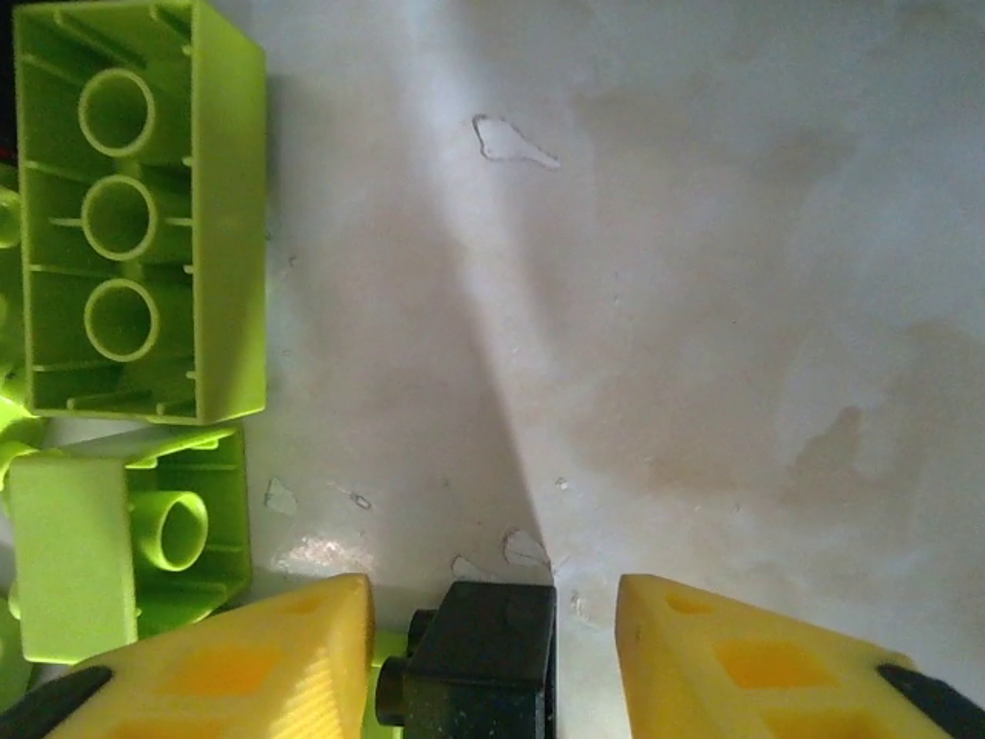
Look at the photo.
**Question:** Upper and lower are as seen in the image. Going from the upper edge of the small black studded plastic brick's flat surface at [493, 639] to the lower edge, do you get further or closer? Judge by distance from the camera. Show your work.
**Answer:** Normal (right, down, forward): [-0.02, -0.99, -0.14]
Result: Closer.

